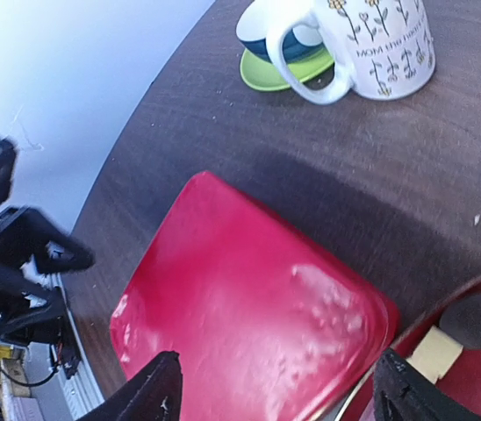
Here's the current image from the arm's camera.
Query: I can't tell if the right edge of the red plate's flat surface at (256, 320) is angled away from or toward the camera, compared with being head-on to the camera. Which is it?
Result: toward
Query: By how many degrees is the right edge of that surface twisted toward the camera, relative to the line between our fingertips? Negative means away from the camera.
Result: 32
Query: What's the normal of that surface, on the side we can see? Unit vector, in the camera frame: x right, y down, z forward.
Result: [-0.63, -0.32, -0.71]
